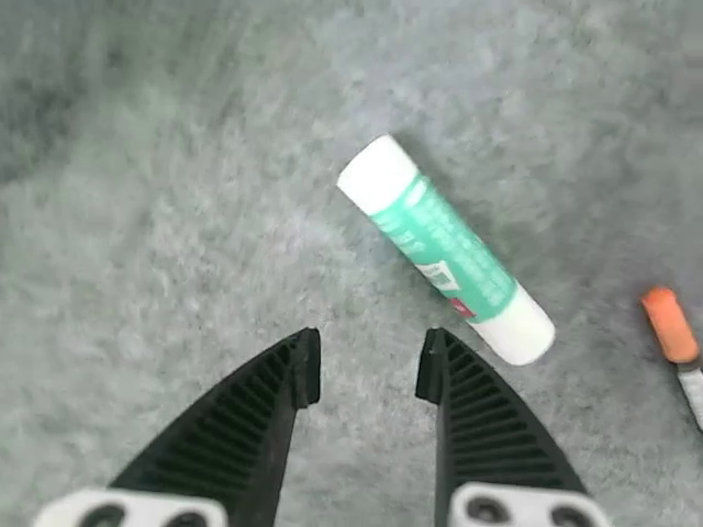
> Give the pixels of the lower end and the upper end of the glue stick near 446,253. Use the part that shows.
538,358 and 359,152
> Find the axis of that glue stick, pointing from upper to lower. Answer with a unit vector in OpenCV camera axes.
x=0.67, y=0.70, z=0.25
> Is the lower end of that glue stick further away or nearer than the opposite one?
Further away.
